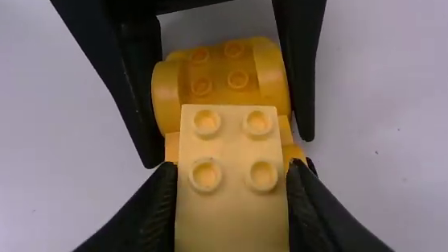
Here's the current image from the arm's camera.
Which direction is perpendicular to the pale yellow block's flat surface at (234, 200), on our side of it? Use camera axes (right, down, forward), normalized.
[0.02, -0.33, -0.94]
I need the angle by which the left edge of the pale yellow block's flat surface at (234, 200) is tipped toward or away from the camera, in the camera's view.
3° toward the camera.
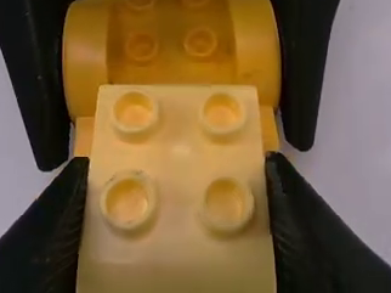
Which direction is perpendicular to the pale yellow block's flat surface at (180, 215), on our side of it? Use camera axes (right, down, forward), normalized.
[0.04, -0.39, -0.92]
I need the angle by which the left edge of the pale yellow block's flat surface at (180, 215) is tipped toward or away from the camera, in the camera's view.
1° toward the camera.
